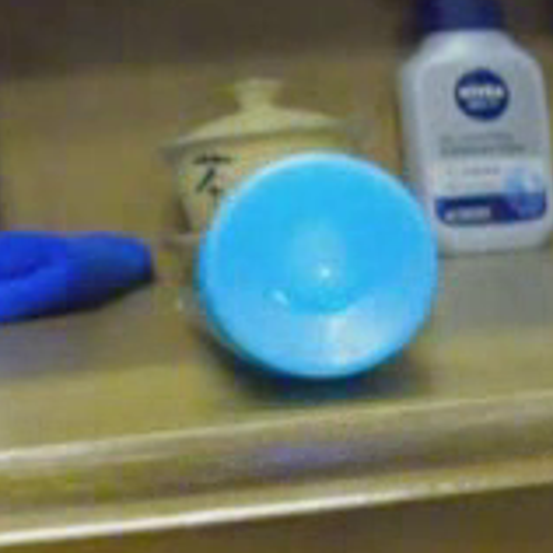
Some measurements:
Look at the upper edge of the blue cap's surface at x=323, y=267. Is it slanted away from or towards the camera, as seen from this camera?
Away.
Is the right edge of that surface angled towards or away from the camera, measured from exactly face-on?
Away.
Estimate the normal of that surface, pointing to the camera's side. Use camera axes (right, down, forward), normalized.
[0.10, -0.15, -0.98]
